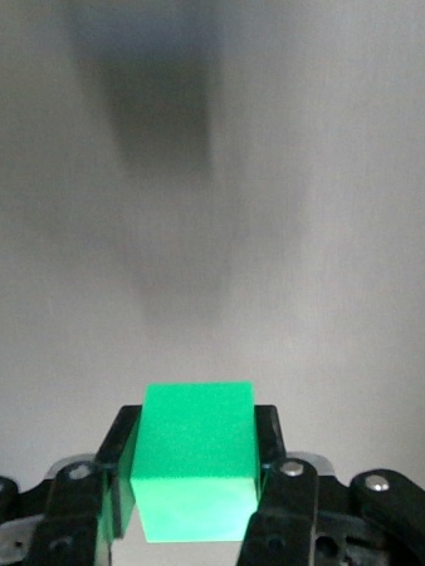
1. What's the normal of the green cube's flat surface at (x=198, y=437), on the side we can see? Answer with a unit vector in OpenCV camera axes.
(-0.05, -0.80, -0.60)
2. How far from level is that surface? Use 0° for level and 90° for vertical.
87 degrees
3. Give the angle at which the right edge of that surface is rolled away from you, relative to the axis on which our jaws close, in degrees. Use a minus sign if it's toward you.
0
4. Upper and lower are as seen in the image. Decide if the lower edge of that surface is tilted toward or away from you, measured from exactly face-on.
toward
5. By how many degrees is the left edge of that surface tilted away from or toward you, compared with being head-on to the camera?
5 degrees away
